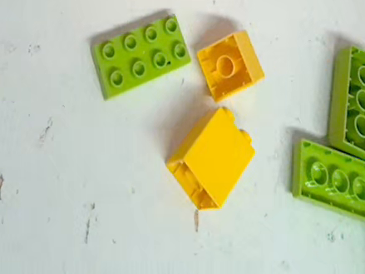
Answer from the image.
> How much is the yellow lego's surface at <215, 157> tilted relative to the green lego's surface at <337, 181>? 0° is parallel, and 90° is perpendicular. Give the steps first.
Normal (right, down, forward): (0.38, -0.09, -0.92)
Other normal: (0.36, -0.10, -0.93)
Result: 1 deg
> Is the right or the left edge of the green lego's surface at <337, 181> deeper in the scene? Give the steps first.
Normal (right, down, forward): (0.36, -0.10, -0.93)
Result: the right edge
